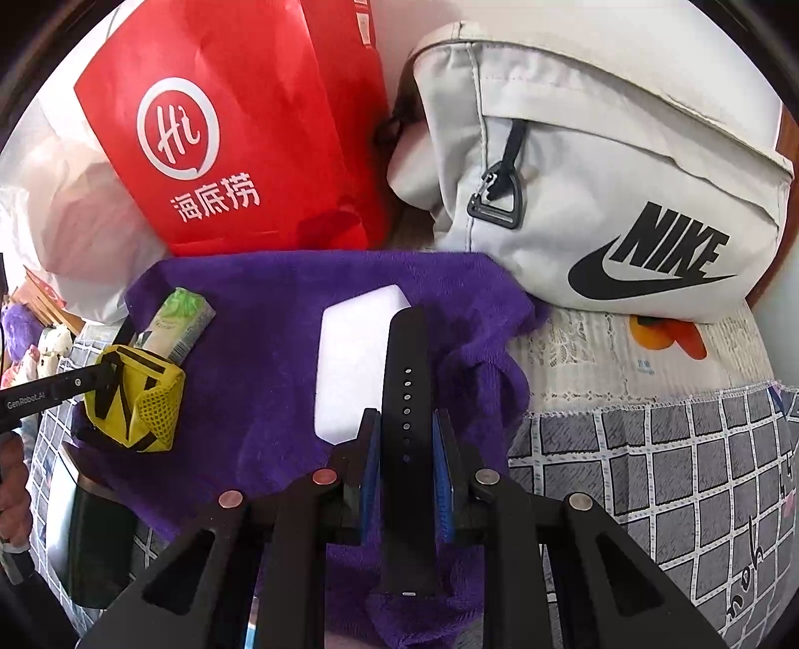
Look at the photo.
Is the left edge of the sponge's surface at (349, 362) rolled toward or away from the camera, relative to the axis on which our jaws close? away
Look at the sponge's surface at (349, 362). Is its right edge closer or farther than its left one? closer
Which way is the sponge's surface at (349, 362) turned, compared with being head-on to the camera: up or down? up
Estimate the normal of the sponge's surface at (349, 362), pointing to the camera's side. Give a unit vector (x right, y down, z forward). [-0.34, -0.53, -0.77]
